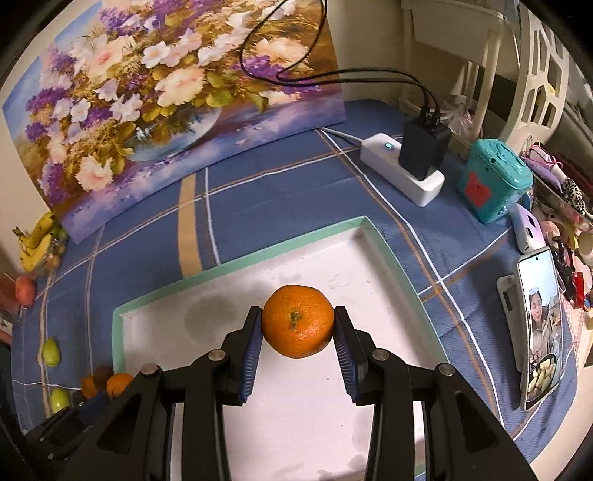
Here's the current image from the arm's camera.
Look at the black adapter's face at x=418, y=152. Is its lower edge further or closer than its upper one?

Further

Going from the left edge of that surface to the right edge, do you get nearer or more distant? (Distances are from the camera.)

Nearer

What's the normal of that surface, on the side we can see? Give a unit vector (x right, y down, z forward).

x=-0.77, y=0.60, z=-0.19

